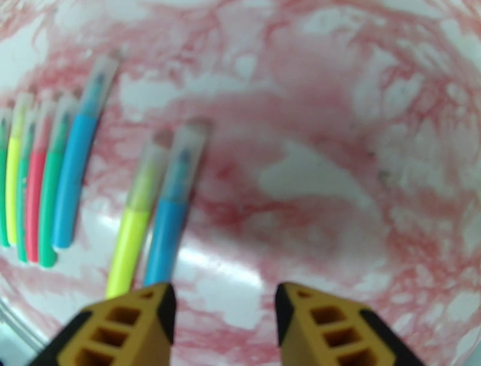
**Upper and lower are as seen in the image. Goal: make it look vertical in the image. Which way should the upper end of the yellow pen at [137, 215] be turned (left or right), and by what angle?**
turn it left by 16 deg

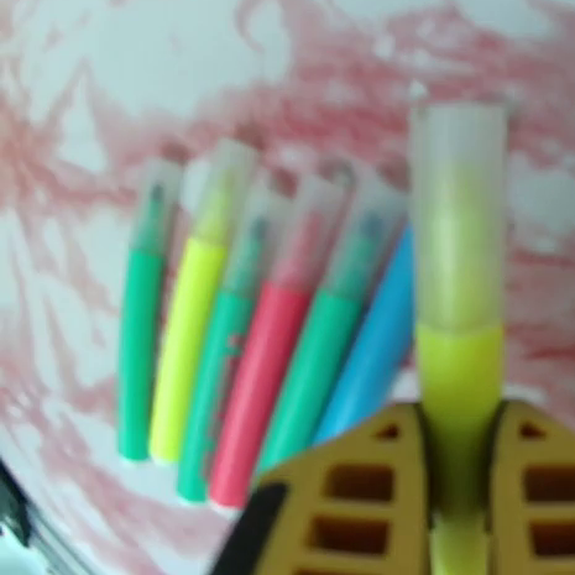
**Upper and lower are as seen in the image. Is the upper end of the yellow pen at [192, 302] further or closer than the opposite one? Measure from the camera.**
closer

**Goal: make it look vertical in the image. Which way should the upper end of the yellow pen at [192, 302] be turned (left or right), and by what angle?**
turn it left by 14 deg

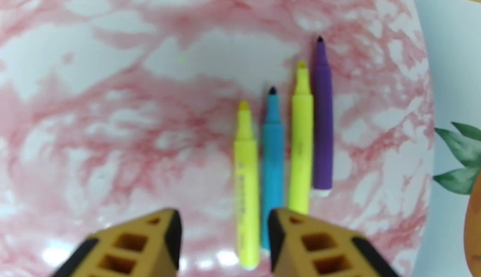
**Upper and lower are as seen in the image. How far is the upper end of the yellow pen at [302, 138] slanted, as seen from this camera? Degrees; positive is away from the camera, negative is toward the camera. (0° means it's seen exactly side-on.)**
1

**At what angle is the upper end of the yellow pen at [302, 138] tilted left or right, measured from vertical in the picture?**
right by 1 deg

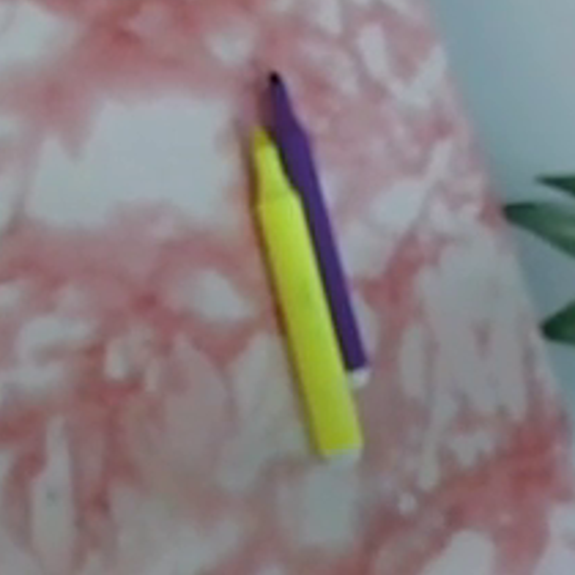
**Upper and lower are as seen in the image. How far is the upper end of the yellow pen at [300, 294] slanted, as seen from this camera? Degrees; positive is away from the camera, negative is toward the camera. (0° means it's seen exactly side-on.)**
2

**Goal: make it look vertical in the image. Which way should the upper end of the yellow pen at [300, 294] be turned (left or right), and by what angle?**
turn it right by 15 deg

